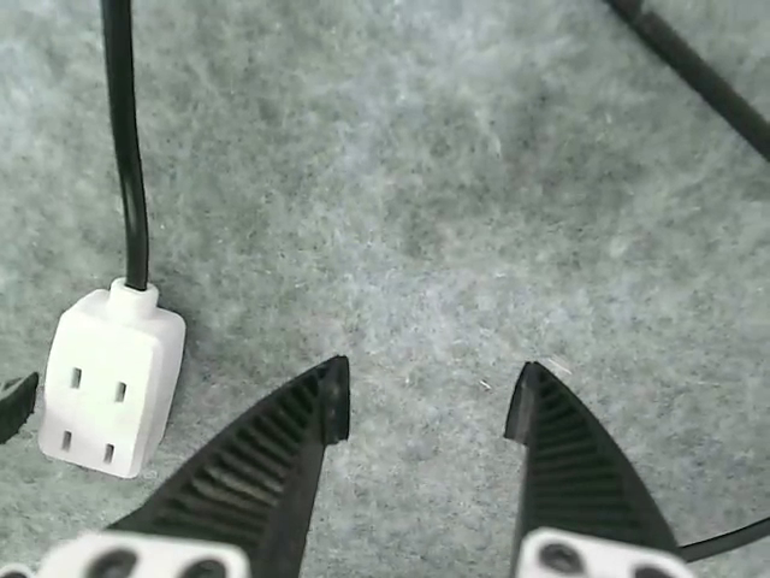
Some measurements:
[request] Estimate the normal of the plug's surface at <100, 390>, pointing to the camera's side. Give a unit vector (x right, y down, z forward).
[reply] x=-0.05, y=0.31, z=-0.95
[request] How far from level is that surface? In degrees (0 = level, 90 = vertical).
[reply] 6°.
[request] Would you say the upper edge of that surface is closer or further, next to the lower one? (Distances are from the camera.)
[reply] Closer.
